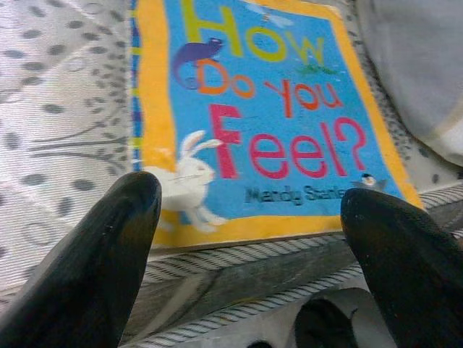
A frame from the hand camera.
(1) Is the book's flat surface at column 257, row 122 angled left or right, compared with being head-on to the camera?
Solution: right
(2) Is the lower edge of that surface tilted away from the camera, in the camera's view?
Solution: no
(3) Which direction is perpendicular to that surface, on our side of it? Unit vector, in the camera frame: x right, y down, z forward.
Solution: x=0.30, y=-0.39, z=-0.87
